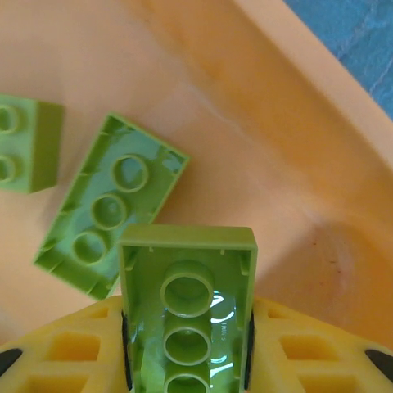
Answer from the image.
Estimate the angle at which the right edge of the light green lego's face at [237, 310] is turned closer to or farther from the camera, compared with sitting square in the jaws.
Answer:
closer to the camera by 1 deg
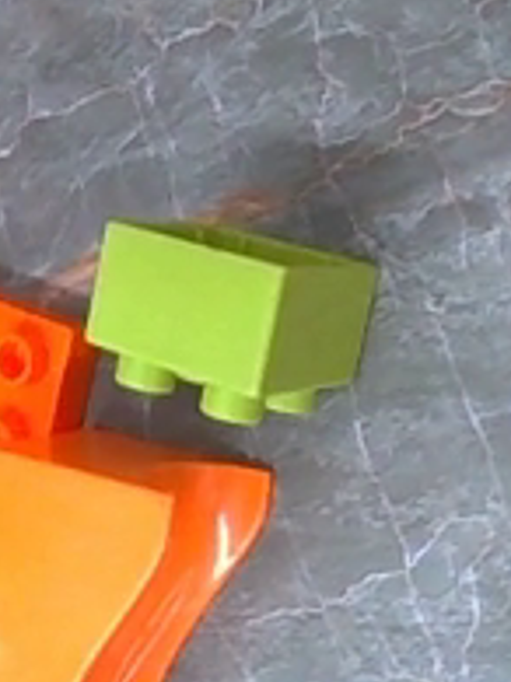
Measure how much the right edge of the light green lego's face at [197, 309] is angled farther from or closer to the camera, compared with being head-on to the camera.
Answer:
closer to the camera by 32 deg
